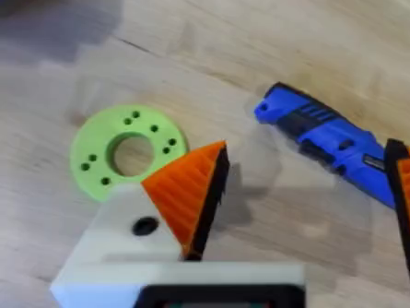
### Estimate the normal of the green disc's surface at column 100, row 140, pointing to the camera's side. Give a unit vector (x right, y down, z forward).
[0.01, -0.13, -0.99]

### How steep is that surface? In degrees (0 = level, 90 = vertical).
1°

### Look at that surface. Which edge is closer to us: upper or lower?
the lower edge

